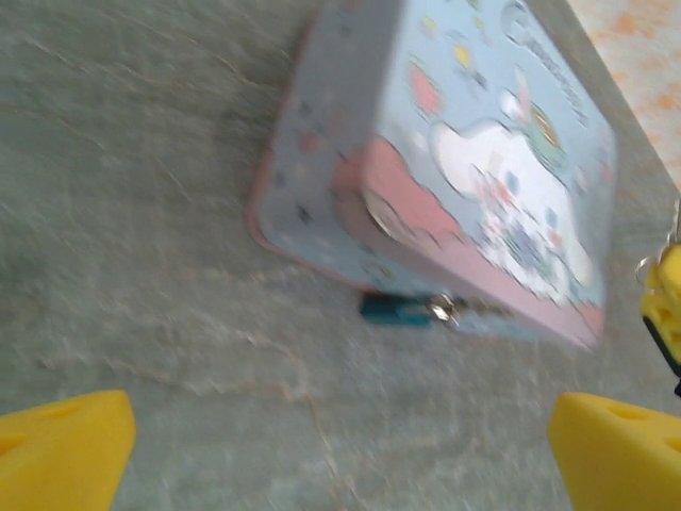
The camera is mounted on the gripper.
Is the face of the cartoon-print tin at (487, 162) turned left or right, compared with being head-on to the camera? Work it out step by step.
Normal (right, down, forward): x=0.63, y=-0.05, z=-0.77
Result: Right
